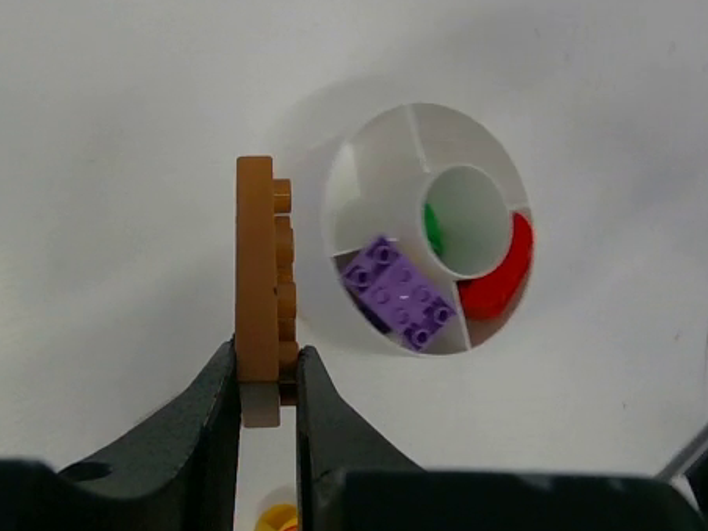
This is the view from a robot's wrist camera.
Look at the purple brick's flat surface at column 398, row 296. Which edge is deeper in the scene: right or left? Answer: the right edge
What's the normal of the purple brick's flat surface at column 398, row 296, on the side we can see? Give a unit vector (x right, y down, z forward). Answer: x=0.30, y=0.12, z=-0.95
